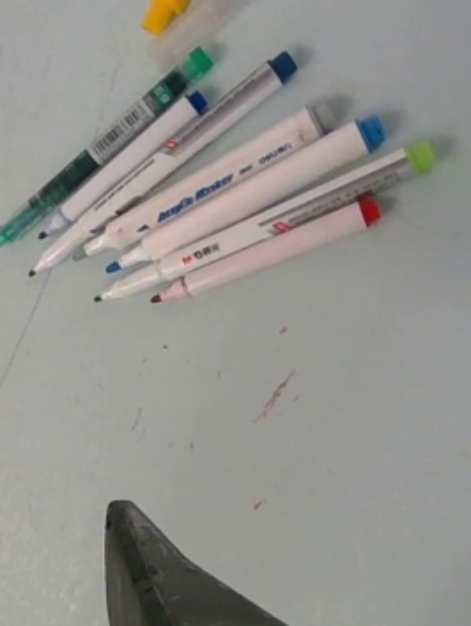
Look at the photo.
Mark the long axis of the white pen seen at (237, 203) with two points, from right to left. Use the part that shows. (383, 128) and (107, 270)
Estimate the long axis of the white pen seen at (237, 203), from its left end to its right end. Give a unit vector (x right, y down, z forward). (0.90, -0.39, -0.21)
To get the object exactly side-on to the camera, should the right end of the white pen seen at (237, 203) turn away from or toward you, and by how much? turn it 9 degrees away from me
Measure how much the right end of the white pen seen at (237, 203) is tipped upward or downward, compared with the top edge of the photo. 27 degrees upward
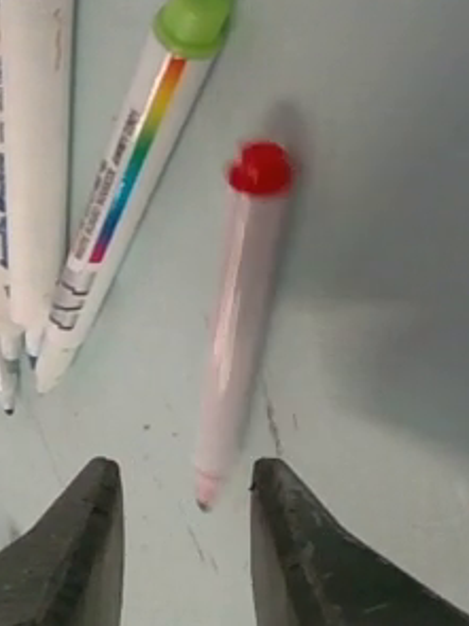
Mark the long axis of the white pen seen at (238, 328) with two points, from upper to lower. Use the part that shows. (270, 142) and (206, 510)
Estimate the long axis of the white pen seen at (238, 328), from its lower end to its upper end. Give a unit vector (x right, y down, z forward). (0.12, -0.73, -0.68)
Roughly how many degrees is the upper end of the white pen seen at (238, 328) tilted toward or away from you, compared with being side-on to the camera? 46 degrees toward me
